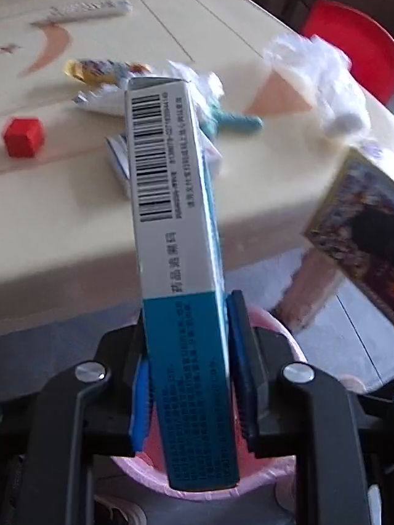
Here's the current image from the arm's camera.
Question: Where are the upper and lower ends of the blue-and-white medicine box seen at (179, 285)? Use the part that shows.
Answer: (158, 76) and (205, 491)

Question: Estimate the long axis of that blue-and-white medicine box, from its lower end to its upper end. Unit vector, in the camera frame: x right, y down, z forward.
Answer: x=-0.12, y=-0.99, z=0.10

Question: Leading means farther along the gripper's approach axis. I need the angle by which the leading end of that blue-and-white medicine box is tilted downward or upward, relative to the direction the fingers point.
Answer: 61 deg upward

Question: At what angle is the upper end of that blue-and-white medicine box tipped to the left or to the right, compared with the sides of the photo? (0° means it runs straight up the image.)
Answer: 7 deg to the left

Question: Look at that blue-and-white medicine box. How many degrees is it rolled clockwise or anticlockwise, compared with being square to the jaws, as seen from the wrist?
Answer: 8 deg anticlockwise

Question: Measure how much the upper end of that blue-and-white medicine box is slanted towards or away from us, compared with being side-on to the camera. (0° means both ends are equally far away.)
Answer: 3 deg away from us

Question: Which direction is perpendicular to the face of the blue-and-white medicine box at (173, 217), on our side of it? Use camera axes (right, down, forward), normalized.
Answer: x=-0.07, y=-0.11, z=-0.99

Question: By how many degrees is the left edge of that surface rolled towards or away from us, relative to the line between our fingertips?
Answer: 5 deg away from us

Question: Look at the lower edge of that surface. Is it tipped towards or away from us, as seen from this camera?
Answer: towards us

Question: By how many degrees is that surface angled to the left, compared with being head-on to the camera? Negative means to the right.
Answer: 8

